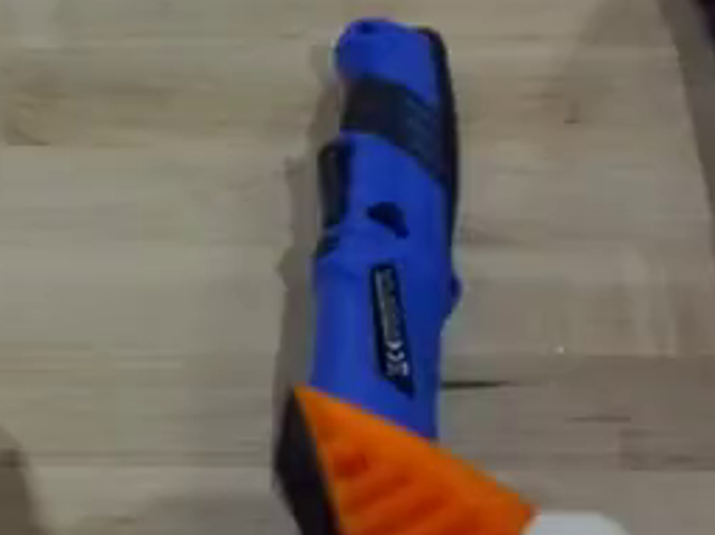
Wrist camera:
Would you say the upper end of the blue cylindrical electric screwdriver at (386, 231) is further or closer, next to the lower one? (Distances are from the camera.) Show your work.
Ends: upper (409, 18); lower (364, 433)
Axis, lower to upper (right, down, forward): x=0.09, y=-0.93, z=0.37
Result: Further.
